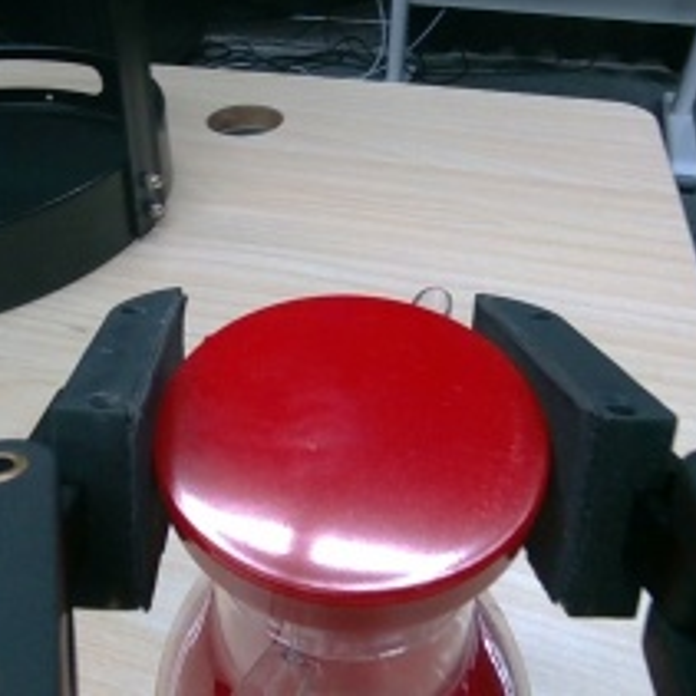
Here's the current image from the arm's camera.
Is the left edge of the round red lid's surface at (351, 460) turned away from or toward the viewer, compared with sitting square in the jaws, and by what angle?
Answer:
1 degree away.
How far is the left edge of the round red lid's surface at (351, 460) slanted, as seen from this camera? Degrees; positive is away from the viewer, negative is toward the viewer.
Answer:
-6
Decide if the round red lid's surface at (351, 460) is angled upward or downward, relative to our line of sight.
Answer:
Up.
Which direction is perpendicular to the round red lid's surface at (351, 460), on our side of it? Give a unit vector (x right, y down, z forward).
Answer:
(0.07, -0.74, -0.67)
